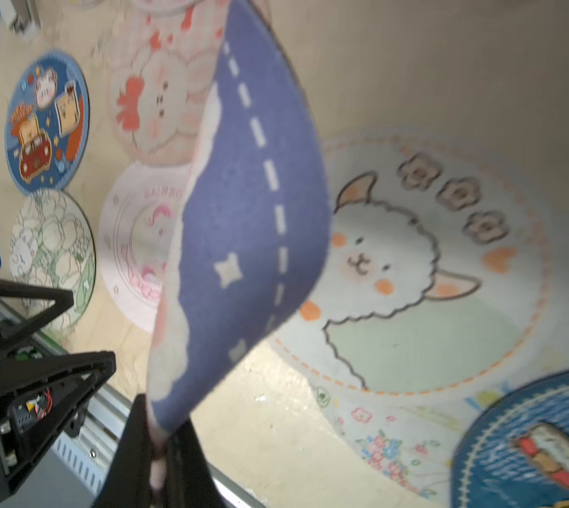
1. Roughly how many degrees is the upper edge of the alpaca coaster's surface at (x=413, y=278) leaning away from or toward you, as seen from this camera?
5° toward me
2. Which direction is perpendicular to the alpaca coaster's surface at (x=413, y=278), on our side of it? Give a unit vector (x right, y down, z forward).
x=-0.15, y=0.03, z=-0.99
